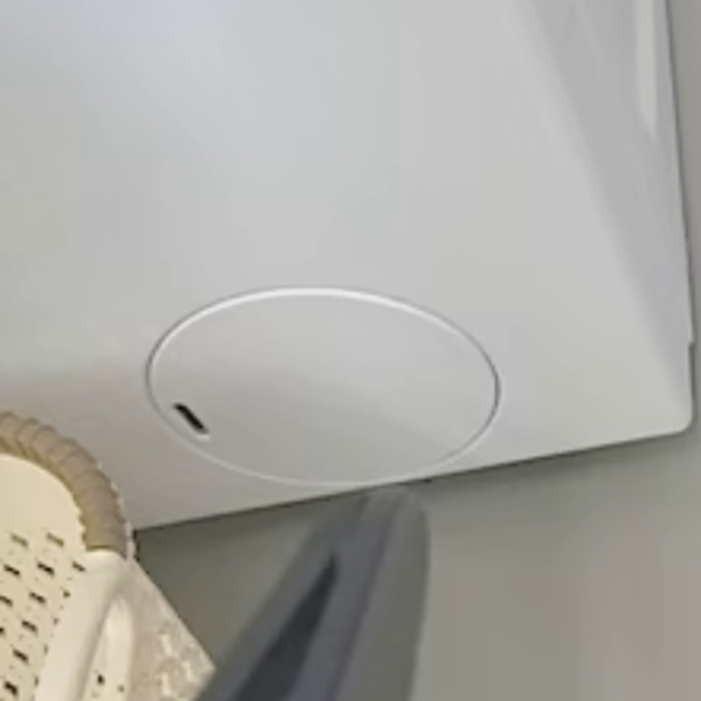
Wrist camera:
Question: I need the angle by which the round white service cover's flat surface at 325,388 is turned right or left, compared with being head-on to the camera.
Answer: 5° left.

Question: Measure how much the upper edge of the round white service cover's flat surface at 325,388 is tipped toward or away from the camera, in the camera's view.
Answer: 56° toward.

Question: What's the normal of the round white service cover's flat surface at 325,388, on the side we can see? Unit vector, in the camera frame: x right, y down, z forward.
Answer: [-0.04, 0.81, -0.58]

